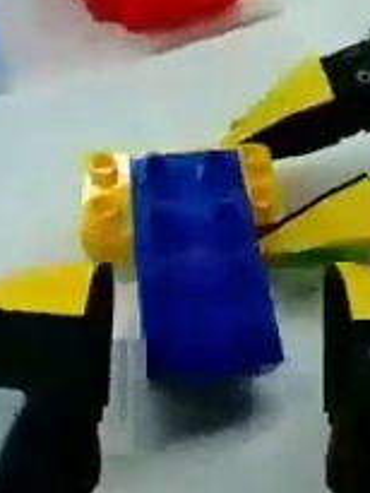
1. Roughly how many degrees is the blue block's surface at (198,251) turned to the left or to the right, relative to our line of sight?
0 degrees
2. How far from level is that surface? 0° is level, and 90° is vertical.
16 degrees
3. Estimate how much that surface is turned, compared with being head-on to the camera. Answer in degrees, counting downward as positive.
-24
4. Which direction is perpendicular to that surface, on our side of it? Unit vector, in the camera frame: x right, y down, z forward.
[-0.02, -0.41, -0.91]
